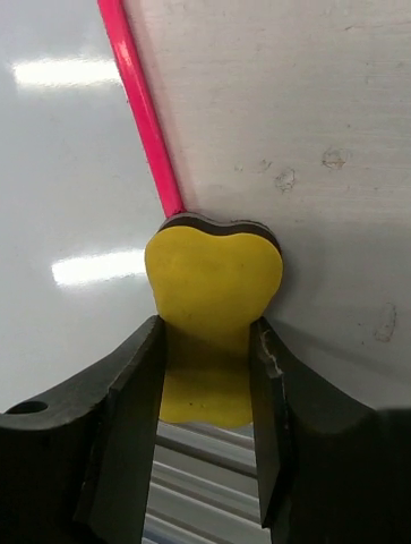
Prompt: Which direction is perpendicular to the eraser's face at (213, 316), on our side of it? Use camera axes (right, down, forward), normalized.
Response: [-0.09, 0.43, -0.90]

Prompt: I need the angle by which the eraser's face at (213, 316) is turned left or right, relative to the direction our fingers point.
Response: 3° left

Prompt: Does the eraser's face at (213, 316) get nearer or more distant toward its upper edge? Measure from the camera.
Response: Nearer

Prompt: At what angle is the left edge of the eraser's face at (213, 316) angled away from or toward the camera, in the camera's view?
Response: 5° away

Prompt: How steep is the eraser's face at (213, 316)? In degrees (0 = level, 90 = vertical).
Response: 23°

